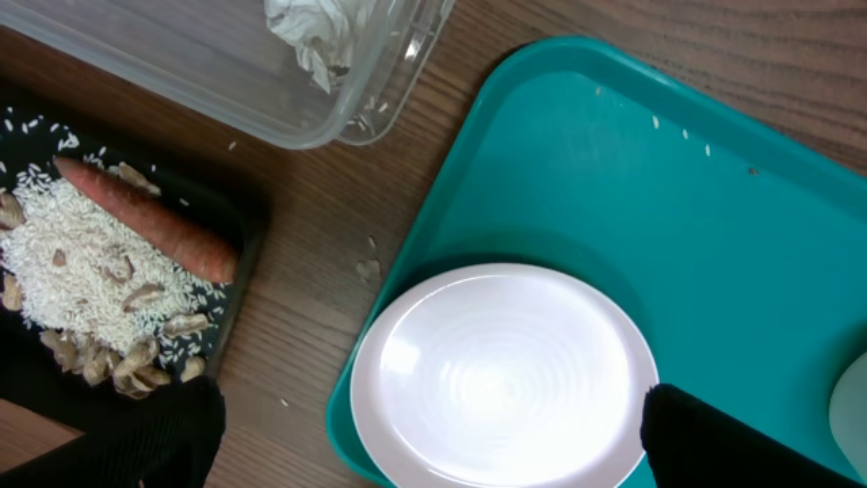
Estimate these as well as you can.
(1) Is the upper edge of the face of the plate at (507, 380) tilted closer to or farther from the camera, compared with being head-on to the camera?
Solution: Closer
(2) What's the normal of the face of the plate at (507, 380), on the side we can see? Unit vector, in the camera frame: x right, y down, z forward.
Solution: (-0.10, 0.28, -0.96)
